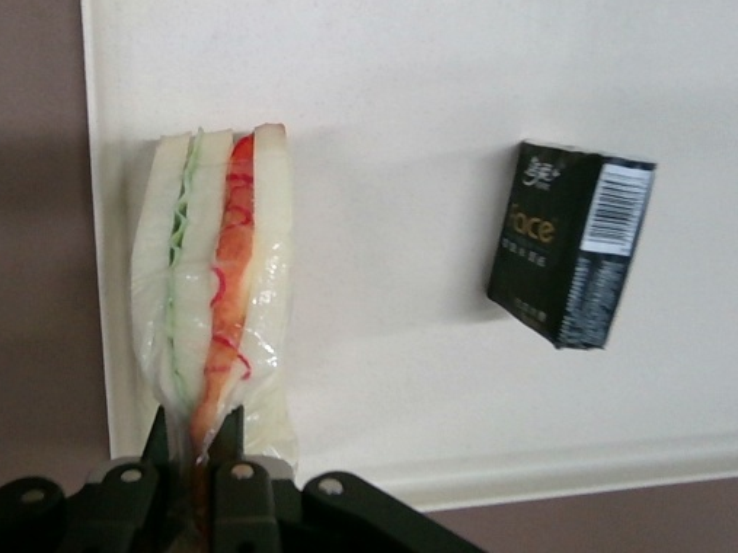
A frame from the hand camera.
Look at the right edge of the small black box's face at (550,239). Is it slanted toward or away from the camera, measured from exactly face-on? toward
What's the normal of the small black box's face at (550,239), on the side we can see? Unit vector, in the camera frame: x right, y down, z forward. [-0.94, -0.08, -0.32]
